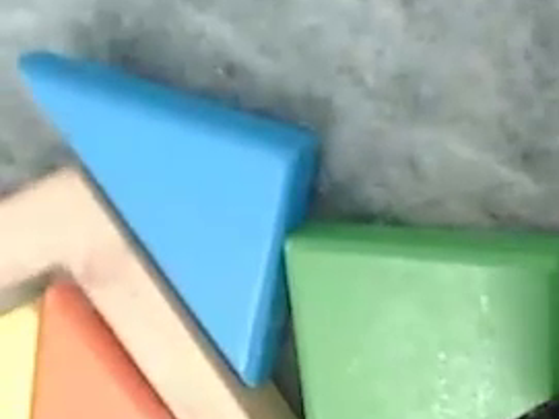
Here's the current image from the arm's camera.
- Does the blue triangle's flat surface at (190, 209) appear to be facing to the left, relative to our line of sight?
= Yes.
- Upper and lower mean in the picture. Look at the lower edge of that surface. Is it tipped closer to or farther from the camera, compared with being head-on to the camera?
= Farther.
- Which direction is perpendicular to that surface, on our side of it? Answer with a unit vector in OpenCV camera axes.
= [-0.41, 0.33, -0.85]
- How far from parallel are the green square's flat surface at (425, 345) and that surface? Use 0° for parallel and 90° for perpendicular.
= 2 deg.
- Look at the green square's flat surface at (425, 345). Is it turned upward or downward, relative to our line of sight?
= Down.
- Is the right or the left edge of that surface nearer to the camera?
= Right.
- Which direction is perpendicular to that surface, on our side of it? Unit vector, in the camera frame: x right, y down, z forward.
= [-0.38, 0.35, -0.86]
